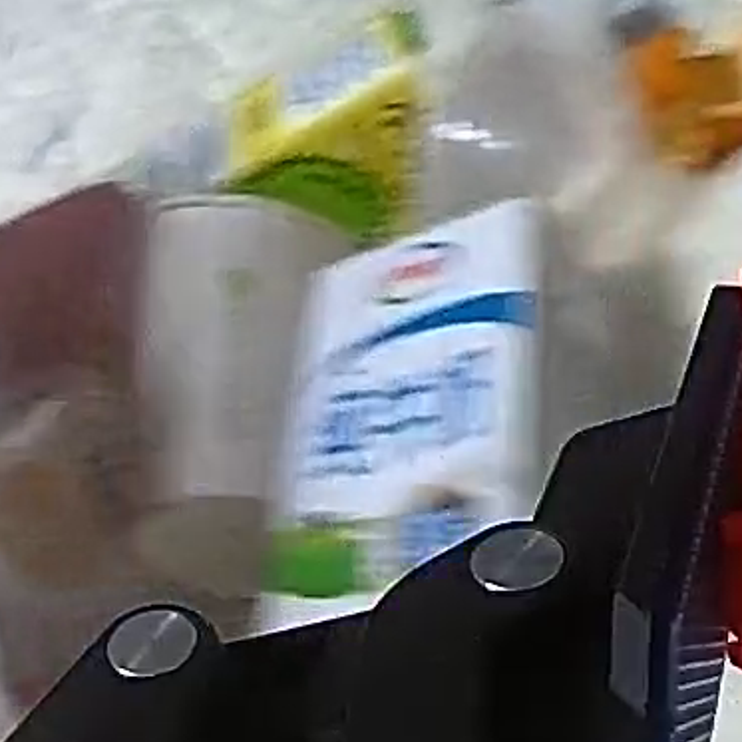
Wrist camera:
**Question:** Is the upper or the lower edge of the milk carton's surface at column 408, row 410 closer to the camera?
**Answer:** Lower.

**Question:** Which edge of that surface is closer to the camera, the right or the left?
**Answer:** Right.

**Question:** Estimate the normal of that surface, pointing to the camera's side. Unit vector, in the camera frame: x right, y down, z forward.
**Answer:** (-0.59, -0.54, -0.61)

